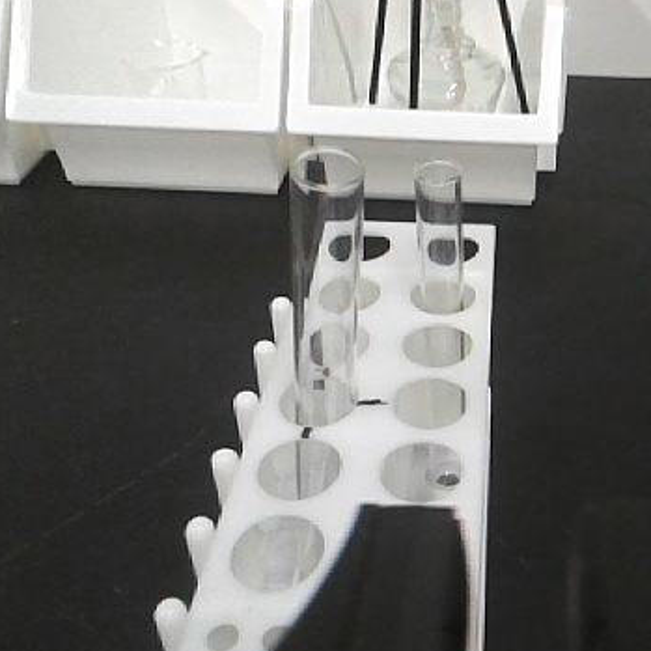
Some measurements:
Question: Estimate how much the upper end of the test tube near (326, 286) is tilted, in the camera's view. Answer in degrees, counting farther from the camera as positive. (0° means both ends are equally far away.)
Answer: -45

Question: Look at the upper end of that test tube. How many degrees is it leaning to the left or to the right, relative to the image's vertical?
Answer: 0 degrees

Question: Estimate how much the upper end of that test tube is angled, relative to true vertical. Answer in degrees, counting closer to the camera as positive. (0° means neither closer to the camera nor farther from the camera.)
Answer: 9

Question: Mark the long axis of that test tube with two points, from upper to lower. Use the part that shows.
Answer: (326, 147) and (324, 424)

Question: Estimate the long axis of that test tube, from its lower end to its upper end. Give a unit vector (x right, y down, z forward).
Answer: [0.00, -0.69, -0.72]

